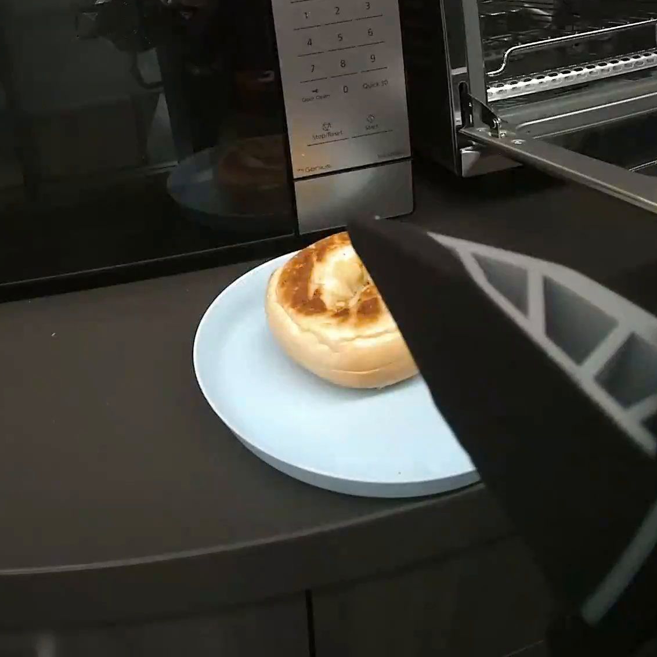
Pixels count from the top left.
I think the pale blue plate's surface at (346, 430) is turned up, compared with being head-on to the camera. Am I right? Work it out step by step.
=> Normal (right, down, forward): (-0.04, -0.80, -0.60)
Result: Yes.
